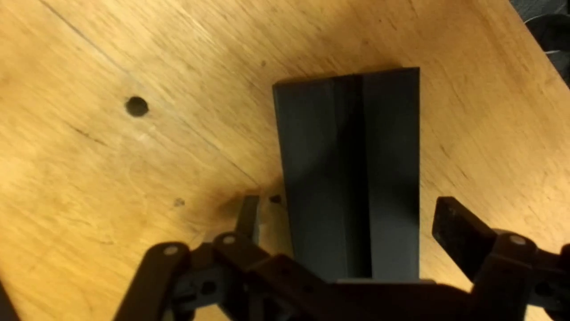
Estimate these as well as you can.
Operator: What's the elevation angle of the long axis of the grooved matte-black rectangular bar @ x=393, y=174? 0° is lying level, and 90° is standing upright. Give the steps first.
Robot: Ends: lower x=397, y=281; upper x=390, y=70
Axis, upper to lower (right, down, forward): [0.13, 0.95, 0.28]
Up: [0.09, 0.28, -0.95]
Result: 1 deg
